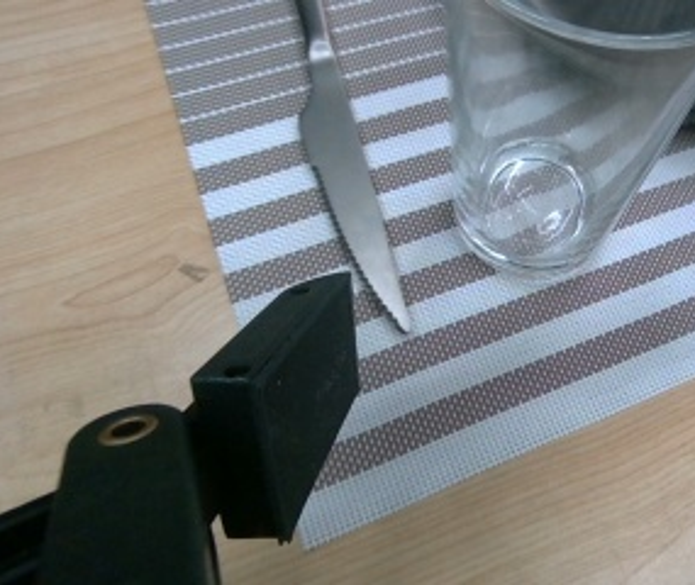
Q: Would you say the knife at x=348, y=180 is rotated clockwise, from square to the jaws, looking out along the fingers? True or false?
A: False.
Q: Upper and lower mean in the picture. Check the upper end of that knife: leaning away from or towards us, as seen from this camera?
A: Away from us.
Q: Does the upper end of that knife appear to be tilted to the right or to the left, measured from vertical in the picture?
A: To the left.
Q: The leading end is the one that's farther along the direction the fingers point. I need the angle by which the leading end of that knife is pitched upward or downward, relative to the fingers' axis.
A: 53 degrees upward.
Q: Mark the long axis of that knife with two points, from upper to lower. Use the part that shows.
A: x=297, y=1 and x=392, y=335
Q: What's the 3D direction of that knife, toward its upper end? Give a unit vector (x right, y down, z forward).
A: x=-0.23, y=-0.89, z=0.39
